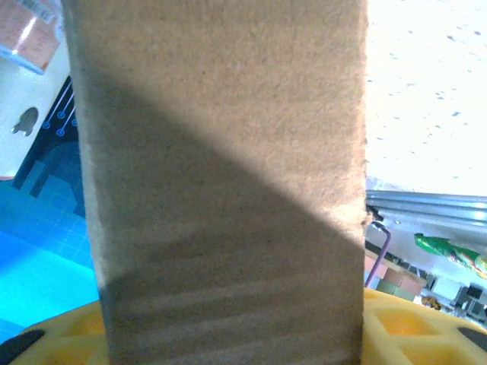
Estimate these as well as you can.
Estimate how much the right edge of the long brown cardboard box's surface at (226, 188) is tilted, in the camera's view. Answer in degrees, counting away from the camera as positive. 5
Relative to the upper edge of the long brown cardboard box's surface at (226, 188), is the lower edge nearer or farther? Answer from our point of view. farther
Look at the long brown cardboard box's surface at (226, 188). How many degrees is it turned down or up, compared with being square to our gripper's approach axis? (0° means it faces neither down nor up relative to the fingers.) up by 16 degrees
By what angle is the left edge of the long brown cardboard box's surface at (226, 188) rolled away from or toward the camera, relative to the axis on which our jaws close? toward the camera by 9 degrees
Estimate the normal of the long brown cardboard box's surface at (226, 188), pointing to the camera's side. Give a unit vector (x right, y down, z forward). (0.15, 0.16, -0.98)
